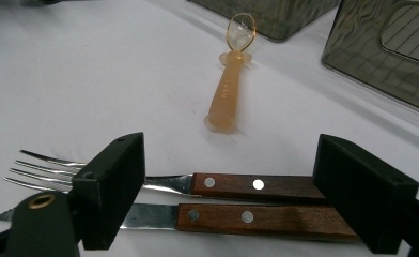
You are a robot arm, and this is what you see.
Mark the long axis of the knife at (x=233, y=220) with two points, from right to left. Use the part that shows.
(x=355, y=223) and (x=122, y=216)
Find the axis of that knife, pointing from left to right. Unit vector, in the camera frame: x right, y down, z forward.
x=0.99, y=-0.01, z=-0.11
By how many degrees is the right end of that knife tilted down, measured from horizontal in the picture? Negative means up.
2
